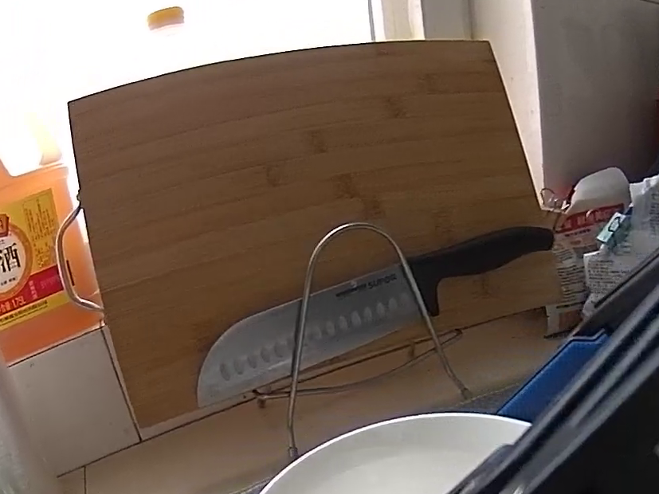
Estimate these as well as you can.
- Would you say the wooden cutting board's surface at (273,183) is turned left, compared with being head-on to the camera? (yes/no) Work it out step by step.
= Normal (right, down, forward): (0.25, -0.23, -0.94)
Result: no
